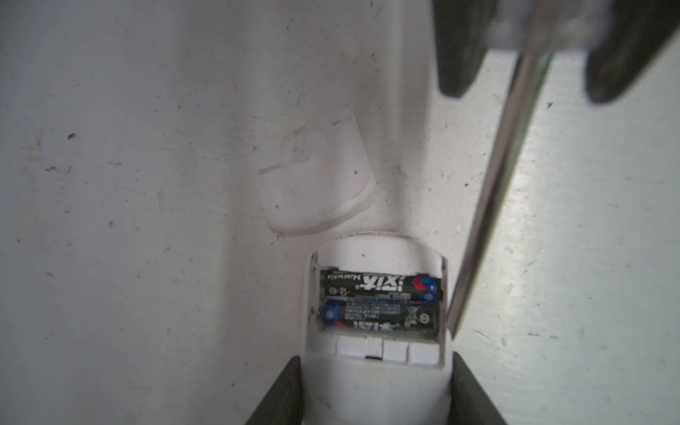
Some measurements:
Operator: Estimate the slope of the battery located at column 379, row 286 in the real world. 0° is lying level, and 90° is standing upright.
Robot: 2 deg
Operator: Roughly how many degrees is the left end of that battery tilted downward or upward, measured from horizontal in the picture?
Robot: up by 4 deg
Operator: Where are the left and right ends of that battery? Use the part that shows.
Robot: column 319, row 283 and column 441, row 290
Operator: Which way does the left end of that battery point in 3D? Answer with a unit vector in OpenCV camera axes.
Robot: [-0.98, -0.02, 0.21]
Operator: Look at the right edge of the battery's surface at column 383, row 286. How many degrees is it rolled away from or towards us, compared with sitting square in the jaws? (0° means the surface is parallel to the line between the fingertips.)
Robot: towards by 7 deg
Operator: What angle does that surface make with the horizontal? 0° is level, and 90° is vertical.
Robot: 13 deg
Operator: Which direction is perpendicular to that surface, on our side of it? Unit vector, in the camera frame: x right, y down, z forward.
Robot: [-0.19, -0.29, -0.94]
